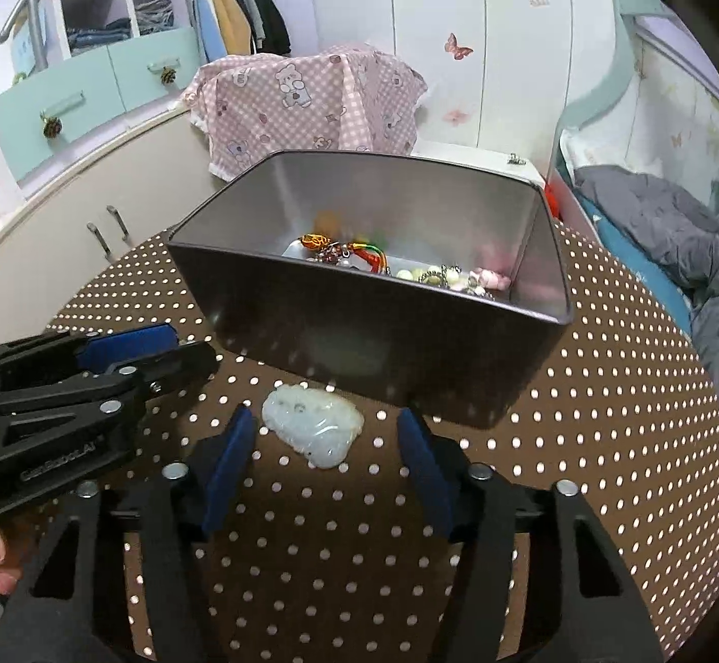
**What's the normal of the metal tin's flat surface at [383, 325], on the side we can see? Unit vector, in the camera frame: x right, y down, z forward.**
[-0.33, 0.73, -0.60]

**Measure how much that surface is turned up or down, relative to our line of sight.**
down by 49°

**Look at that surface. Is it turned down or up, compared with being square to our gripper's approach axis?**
down

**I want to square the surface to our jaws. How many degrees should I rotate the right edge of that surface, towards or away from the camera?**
turn it away from the camera by 23°

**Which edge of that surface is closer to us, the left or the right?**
the right edge

